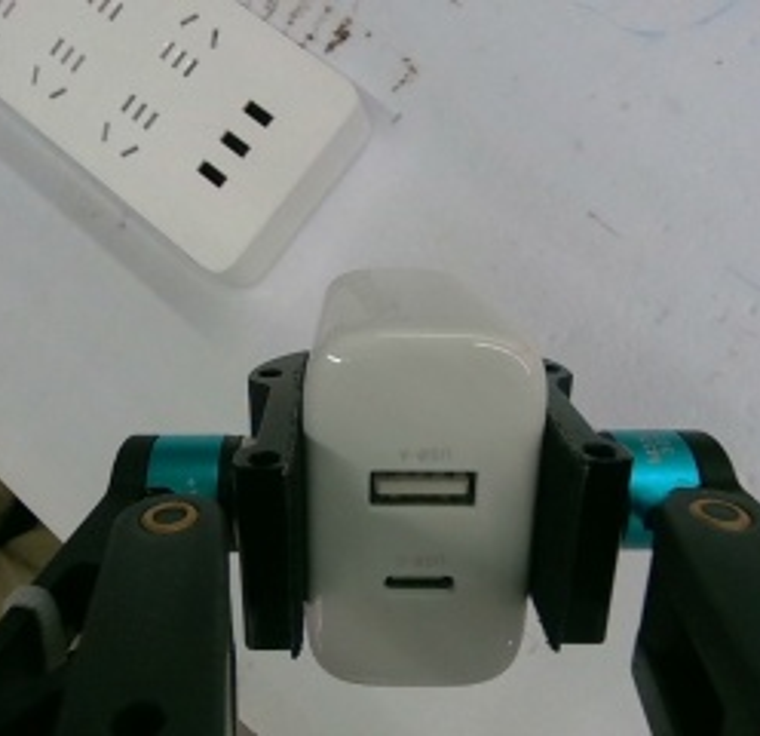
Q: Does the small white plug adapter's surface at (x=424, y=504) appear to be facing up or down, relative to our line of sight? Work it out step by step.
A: Normal (right, down, forward): [0.06, 0.28, -0.96]
Result: down
